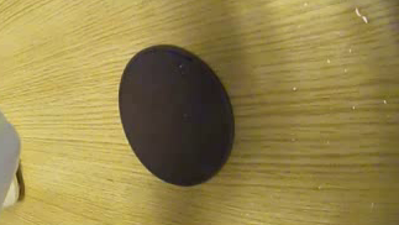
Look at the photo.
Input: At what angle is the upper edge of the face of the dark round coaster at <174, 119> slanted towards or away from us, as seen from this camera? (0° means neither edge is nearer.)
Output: 16 degrees towards
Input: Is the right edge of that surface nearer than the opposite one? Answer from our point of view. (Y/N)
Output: Y
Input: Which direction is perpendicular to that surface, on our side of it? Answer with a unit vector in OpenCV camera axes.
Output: x=-0.55, y=0.21, z=-0.81
